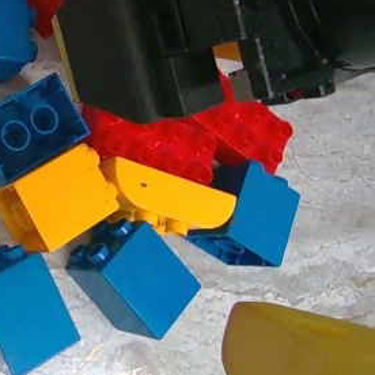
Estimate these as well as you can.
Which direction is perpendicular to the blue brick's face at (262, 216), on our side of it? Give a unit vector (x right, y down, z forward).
(0.62, -0.13, -0.78)
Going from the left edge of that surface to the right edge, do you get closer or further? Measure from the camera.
further
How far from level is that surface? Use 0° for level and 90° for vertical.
1°
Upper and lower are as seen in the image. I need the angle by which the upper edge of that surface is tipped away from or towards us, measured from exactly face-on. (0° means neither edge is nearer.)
away from us by 8°
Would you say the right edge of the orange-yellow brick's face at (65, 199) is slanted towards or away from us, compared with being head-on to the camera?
away from us
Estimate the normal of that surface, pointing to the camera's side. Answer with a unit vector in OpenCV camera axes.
(0.61, -0.15, -0.78)
